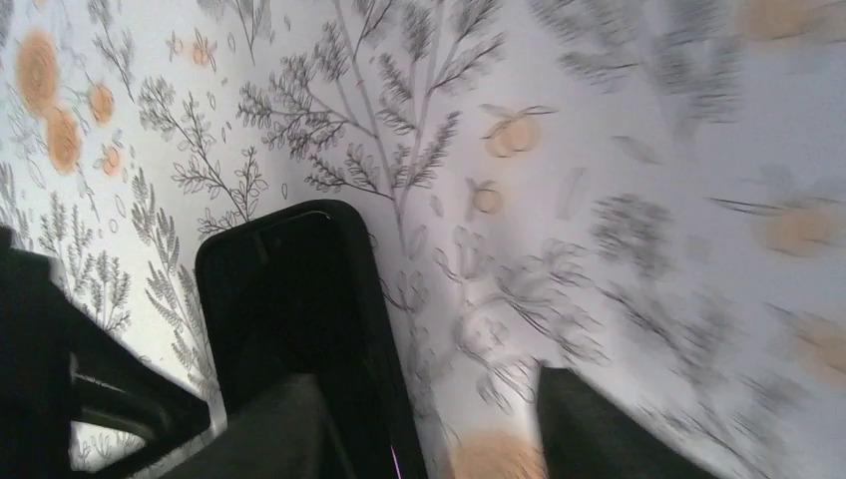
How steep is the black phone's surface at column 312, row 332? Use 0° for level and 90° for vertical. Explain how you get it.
Normal (right, down, forward): [-0.41, 0.05, -0.91]
Up: [-0.43, 0.08, -0.90]
Result: 2°.
